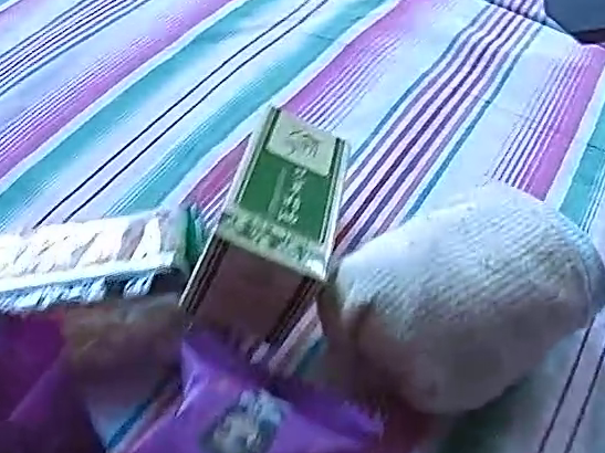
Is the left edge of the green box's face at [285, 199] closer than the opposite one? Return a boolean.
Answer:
true
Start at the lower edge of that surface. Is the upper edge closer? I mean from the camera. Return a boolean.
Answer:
false
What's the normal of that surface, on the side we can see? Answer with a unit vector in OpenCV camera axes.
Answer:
[0.41, -0.68, -0.60]
